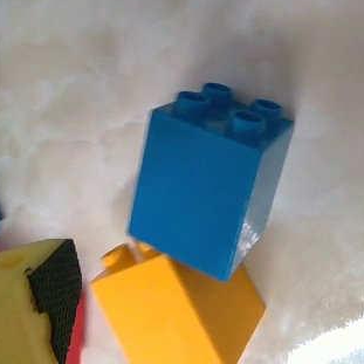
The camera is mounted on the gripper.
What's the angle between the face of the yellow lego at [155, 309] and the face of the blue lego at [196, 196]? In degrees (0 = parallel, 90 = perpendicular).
0°.
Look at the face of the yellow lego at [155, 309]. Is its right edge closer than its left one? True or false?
True.
